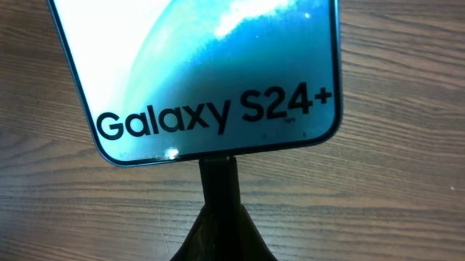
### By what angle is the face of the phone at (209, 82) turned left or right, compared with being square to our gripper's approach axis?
left by 4 degrees

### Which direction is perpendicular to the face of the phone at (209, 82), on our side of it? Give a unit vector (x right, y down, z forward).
x=-0.07, y=0.27, z=-0.96

